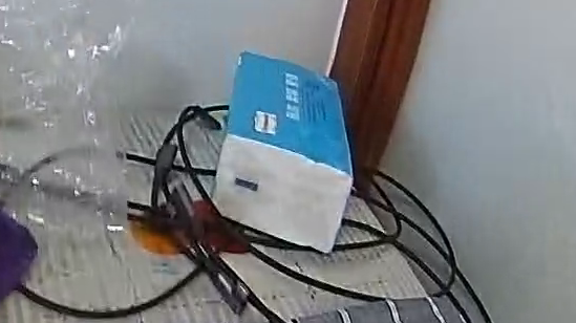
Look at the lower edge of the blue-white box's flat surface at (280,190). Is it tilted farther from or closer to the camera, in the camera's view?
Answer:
Farther
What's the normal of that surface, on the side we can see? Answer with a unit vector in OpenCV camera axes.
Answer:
x=0.00, y=0.40, z=-0.91
